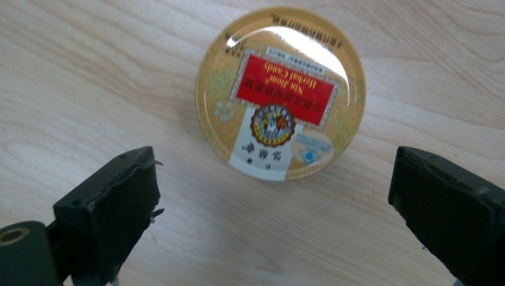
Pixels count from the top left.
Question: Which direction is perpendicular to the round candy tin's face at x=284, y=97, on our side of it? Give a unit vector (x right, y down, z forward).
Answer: x=0.07, y=0.19, z=-0.98

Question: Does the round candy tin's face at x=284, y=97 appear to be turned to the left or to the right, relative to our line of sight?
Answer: Right.

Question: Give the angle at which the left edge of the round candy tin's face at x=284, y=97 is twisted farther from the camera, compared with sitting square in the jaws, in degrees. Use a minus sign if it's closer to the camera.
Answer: -4

